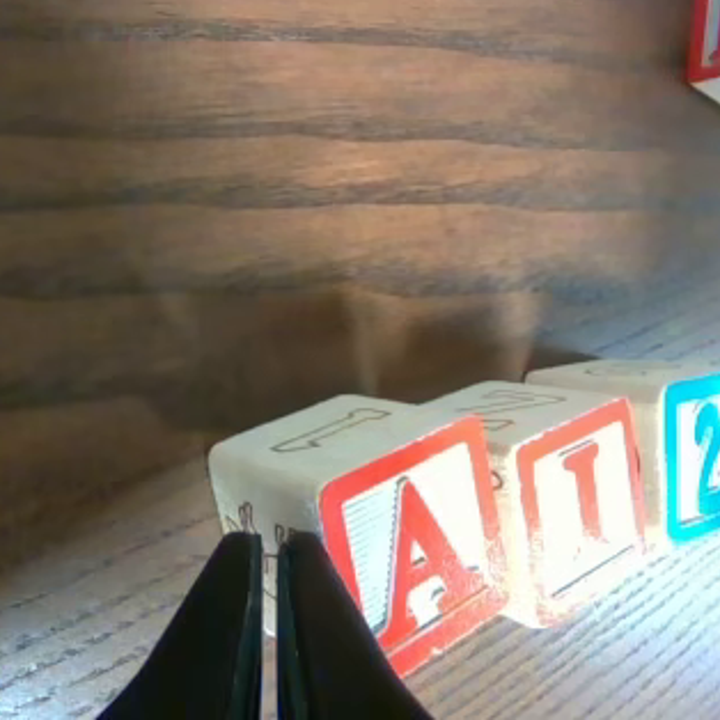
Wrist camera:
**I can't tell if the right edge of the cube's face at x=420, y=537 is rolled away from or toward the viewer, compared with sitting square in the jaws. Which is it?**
Away.

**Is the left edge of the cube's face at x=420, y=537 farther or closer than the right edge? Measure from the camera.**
Closer.

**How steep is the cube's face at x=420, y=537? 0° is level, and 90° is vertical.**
1°.

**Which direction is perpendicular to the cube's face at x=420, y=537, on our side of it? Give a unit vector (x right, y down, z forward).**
(0.61, 0.03, -0.79)

